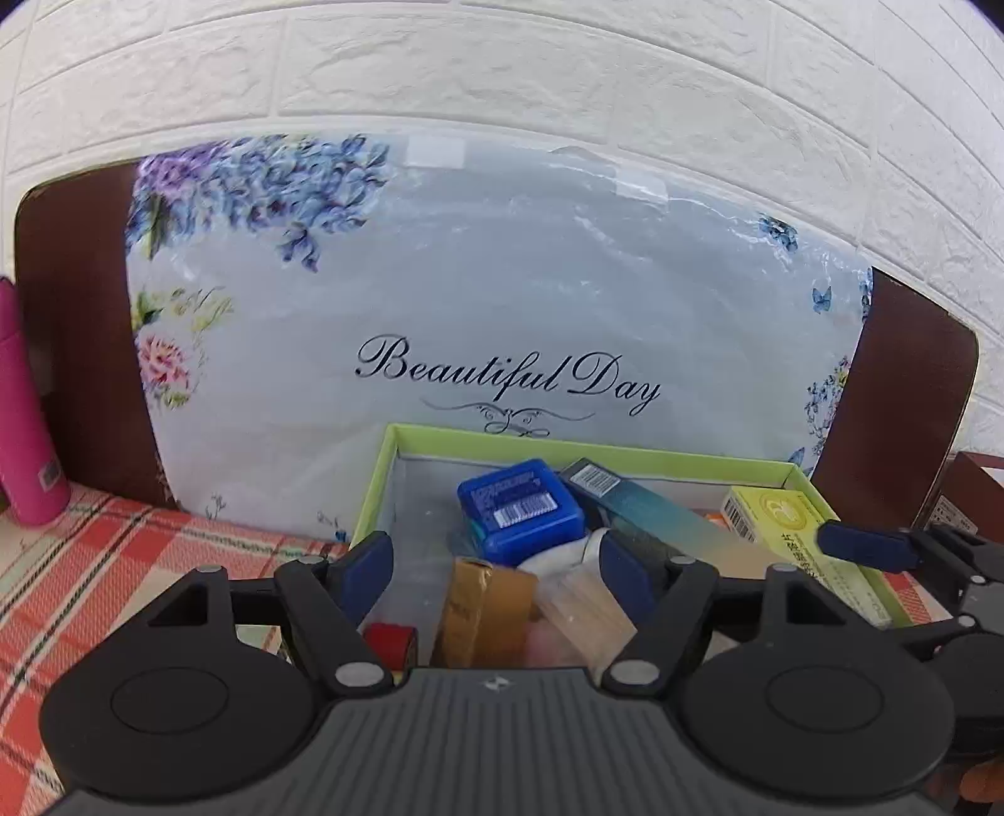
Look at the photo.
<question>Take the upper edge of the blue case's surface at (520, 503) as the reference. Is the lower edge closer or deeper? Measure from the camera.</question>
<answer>closer</answer>
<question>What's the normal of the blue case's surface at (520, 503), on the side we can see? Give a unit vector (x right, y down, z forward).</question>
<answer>(-0.13, -0.87, -0.48)</answer>
